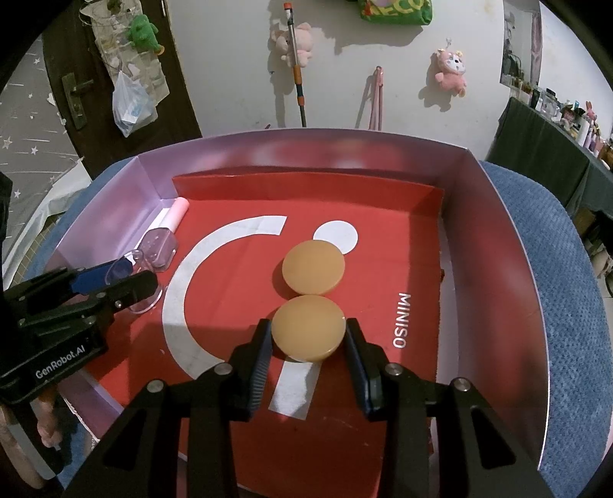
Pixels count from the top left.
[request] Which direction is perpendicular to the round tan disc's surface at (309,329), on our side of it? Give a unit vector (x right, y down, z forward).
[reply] x=-0.09, y=-0.71, z=-0.70
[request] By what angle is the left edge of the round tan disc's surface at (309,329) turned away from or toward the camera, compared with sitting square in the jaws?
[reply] away from the camera by 5°
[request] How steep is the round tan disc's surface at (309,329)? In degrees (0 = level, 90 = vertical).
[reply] 6°
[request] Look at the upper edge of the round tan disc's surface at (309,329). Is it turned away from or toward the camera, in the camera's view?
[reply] away from the camera
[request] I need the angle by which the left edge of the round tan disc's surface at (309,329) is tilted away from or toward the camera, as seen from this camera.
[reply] away from the camera by 5°
